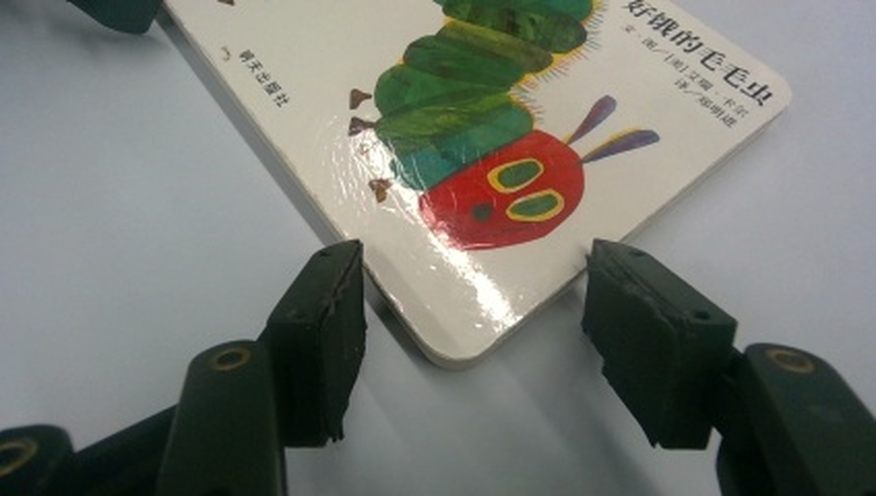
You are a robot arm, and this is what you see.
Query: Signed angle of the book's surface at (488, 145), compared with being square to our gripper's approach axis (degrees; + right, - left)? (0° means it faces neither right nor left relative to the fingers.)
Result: -1
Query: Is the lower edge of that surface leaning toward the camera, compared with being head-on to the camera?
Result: Yes
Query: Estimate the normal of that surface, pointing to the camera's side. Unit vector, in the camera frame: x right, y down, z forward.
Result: x=-0.01, y=-0.40, z=-0.92
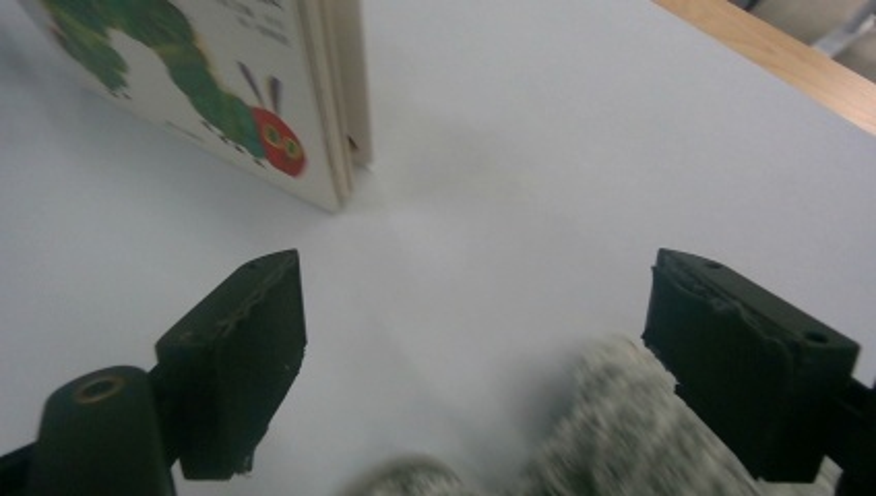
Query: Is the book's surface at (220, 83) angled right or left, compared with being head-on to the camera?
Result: Left
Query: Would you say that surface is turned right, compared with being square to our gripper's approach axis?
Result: No
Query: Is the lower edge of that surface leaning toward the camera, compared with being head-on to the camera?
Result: No
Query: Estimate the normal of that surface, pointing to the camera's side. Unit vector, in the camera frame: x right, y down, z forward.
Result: x=-0.46, y=0.73, z=-0.51
